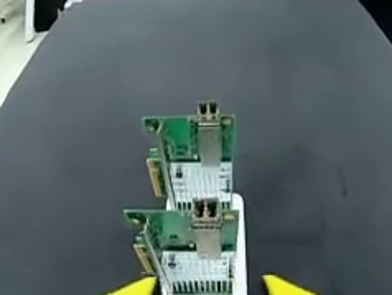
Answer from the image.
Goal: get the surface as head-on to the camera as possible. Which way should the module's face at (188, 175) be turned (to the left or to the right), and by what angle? turn it 7 degrees to the right
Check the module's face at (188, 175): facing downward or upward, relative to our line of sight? downward
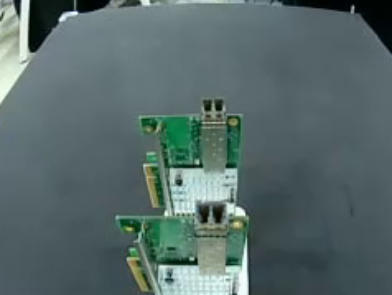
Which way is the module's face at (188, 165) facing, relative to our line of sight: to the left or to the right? to the left
